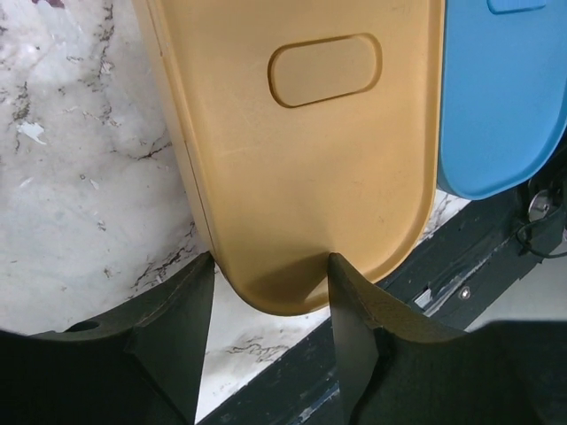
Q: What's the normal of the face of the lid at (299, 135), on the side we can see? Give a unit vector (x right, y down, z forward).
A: [0.38, 0.32, -0.87]
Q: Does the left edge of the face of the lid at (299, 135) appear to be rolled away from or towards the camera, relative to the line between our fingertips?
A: towards
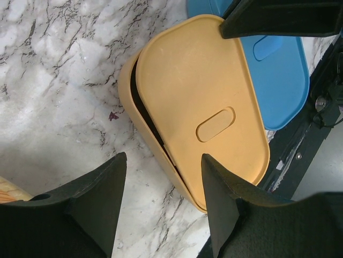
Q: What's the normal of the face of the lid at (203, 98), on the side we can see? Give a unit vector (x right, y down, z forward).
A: [0.41, 0.21, -0.89]
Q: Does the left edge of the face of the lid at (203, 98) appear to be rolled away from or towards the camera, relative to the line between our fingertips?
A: towards
